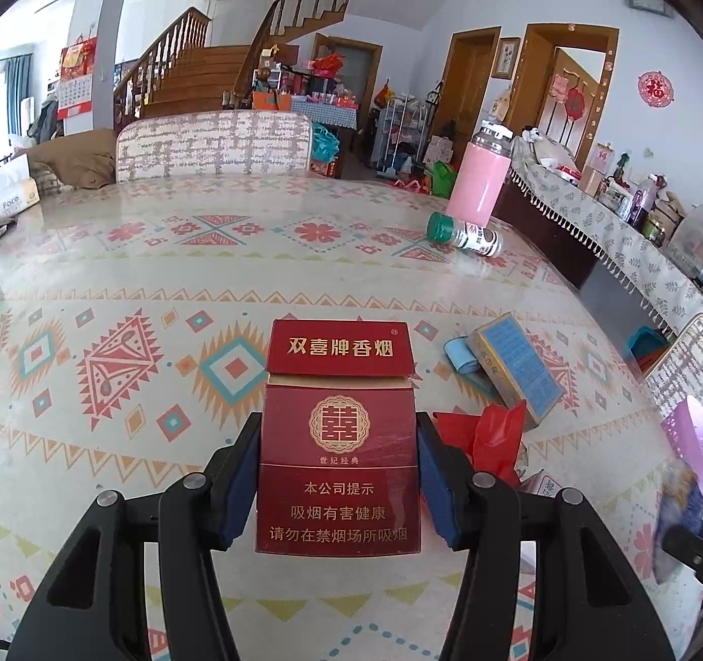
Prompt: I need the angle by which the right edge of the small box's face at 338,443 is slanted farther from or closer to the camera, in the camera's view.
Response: Farther by 4°

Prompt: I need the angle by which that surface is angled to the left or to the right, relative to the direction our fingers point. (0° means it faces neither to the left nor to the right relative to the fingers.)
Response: Right by 4°

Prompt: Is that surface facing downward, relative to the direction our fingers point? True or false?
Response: False

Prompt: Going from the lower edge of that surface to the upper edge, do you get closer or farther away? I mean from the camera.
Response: Farther away

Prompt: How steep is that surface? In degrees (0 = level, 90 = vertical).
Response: 16°

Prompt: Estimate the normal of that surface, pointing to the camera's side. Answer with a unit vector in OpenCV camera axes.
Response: x=0.10, y=-0.51, z=-0.85

